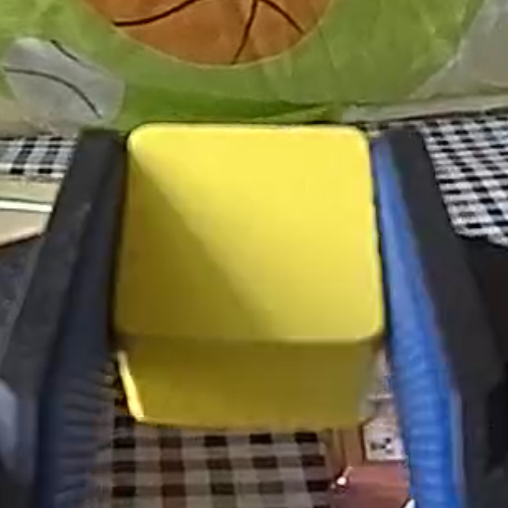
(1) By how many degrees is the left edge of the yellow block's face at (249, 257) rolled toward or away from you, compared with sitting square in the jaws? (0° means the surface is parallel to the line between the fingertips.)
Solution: 4° away from me
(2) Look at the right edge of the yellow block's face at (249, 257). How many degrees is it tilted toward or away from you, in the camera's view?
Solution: 4° toward me
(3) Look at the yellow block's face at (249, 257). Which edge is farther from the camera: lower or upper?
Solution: the upper edge
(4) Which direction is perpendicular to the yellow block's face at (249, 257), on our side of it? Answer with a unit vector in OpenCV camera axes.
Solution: (-0.05, -0.48, -0.88)
